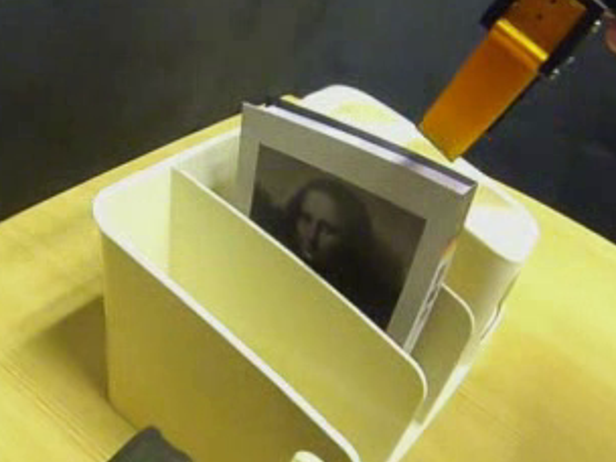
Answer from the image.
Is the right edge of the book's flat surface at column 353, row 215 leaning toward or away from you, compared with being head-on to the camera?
toward
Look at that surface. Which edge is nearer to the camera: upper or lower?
upper
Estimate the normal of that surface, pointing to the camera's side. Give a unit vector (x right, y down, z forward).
[-0.57, 0.29, -0.77]
